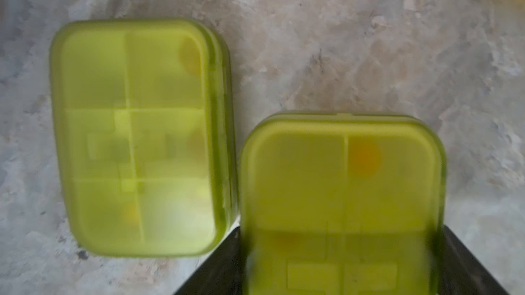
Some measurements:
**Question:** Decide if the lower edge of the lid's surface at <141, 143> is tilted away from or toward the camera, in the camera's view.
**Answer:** Away.

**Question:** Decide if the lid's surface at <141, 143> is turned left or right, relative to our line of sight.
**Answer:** Left.

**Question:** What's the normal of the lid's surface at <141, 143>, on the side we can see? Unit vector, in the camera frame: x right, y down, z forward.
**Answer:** x=-0.32, y=0.22, z=-0.92

